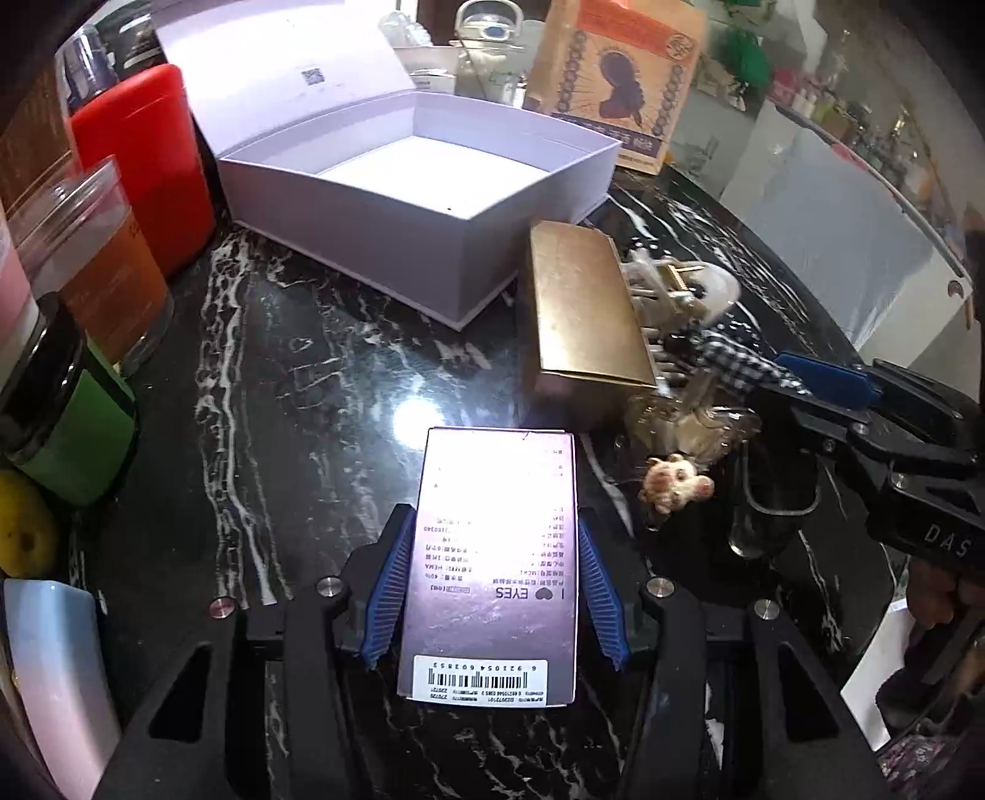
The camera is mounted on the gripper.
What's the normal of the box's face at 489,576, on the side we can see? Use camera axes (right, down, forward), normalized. [0.02, -0.56, -0.83]
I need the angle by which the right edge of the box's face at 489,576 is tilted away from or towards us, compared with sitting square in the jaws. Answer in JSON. {"direction": "none", "degrees": 0}
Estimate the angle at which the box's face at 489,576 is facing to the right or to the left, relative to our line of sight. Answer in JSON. {"direction": "right", "degrees": 1}
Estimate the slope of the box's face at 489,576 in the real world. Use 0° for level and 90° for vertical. 6°
